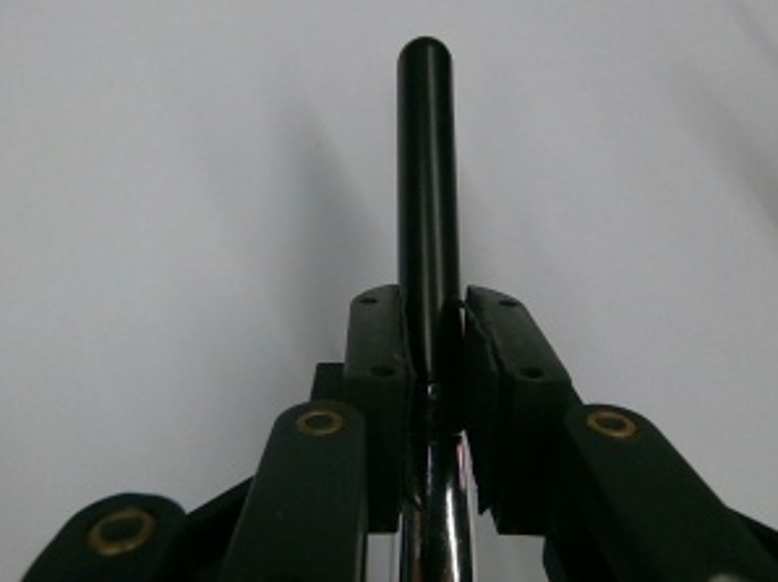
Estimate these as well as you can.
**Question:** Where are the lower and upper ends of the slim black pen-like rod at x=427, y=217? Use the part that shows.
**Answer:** x=433, y=382 and x=420, y=38

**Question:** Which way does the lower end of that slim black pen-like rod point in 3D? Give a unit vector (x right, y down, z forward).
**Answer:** x=0.03, y=0.99, z=-0.15

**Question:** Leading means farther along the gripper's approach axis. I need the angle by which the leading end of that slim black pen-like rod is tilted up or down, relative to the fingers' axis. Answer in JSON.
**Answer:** {"direction": "up", "degrees": 65}

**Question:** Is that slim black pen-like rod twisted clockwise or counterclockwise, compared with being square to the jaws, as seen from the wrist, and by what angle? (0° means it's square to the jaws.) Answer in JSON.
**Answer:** {"direction": "counterclockwise", "degrees": 2}

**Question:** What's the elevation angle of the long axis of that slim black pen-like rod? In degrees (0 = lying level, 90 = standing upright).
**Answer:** 11°

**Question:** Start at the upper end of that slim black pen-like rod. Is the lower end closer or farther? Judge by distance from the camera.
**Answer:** closer

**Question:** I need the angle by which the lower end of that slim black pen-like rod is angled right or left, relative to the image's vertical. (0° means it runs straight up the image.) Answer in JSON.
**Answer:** {"direction": "right", "degrees": 2}

